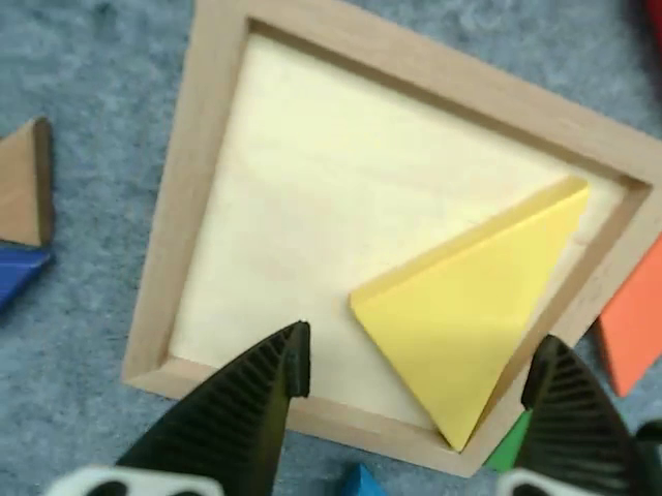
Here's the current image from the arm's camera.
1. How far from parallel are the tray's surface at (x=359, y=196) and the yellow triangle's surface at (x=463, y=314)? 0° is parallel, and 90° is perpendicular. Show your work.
Normal (right, down, forward): (-0.03, 0.45, -0.89)
Other normal: (0.01, 0.46, -0.89)
Result: 2°
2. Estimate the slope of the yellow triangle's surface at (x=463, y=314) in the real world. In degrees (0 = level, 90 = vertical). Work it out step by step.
Normal (right, down, forward): (0.01, 0.46, -0.89)
Up: (-0.05, 0.45, -0.89)
Result: 4°
